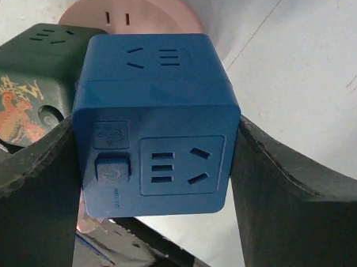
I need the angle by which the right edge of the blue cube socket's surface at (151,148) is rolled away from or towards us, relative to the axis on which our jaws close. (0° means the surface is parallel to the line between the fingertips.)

Away by 3 degrees

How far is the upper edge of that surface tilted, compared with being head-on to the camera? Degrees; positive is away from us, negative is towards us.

-42

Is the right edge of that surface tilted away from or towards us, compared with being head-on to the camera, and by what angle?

Away by 3 degrees

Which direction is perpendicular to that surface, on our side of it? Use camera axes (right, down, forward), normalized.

[0.10, 0.63, -0.77]

